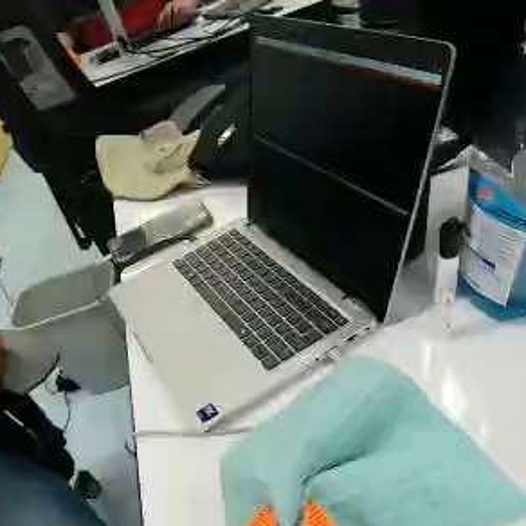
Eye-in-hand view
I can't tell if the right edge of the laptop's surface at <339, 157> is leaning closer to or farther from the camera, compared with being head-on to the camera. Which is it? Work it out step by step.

Normal (right, down, forward): [-0.87, 0.14, -0.47]
Result: closer

